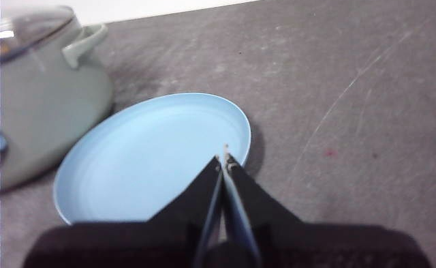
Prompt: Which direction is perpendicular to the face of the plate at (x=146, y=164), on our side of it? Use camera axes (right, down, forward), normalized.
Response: [-0.20, -0.76, -0.61]

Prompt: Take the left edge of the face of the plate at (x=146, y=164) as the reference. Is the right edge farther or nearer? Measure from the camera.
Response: Nearer

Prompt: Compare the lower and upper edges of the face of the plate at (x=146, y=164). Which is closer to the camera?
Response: Lower

